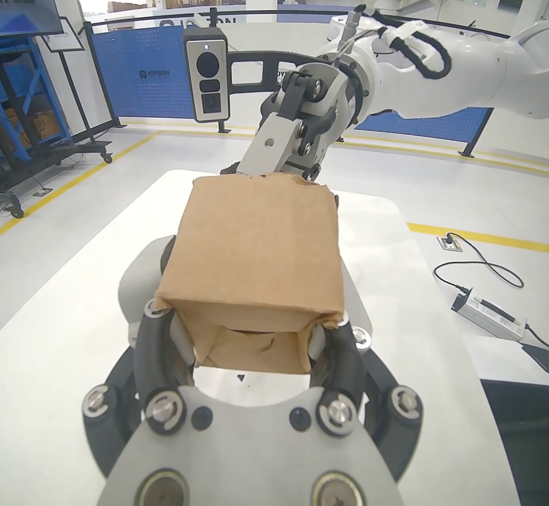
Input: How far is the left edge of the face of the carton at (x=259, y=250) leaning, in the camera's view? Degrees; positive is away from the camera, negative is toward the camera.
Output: -3
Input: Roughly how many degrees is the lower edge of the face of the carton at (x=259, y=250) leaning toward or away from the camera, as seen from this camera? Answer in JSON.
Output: {"direction": "toward", "degrees": 34}
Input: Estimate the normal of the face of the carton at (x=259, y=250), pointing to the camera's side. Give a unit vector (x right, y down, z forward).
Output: x=0.09, y=-0.56, z=-0.83
